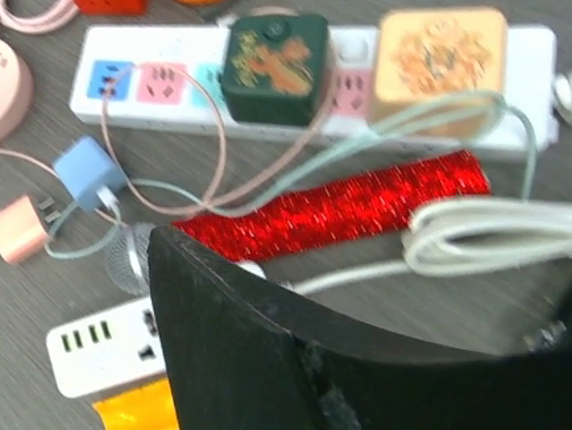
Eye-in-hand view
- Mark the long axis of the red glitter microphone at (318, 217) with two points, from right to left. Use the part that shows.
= (482, 172) and (183, 253)
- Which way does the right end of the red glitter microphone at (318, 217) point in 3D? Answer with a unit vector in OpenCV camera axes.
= x=0.95, y=-0.30, z=0.03
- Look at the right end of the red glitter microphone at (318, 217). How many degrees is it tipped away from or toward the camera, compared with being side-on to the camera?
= 4° away from the camera.
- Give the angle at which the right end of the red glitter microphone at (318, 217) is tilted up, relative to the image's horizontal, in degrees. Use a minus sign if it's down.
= 15
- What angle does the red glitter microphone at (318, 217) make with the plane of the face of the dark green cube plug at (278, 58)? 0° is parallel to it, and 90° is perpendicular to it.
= 1°.
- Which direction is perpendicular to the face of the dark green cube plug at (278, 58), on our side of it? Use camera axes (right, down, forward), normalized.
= x=-0.05, y=-0.21, z=-0.98
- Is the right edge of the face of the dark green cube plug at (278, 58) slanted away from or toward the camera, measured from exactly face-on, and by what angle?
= 5° toward the camera.
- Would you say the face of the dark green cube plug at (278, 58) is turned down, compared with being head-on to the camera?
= No.
